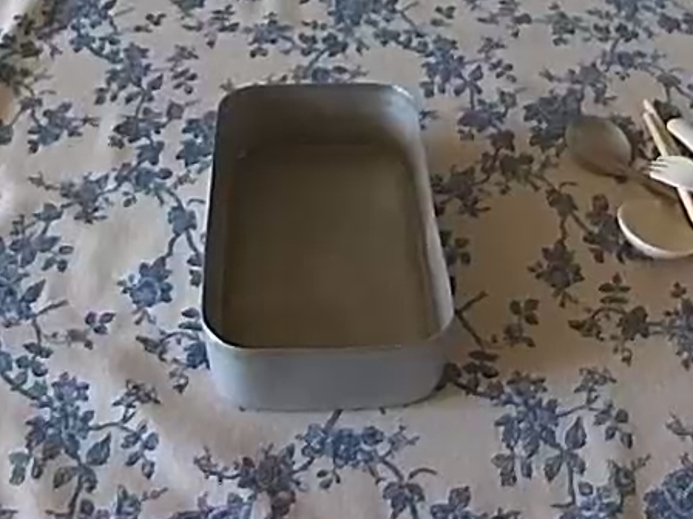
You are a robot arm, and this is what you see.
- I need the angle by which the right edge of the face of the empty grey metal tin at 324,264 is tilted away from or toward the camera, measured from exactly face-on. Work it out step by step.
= Normal (right, down, forward): x=0.01, y=-0.66, z=-0.75
Result: 0 degrees
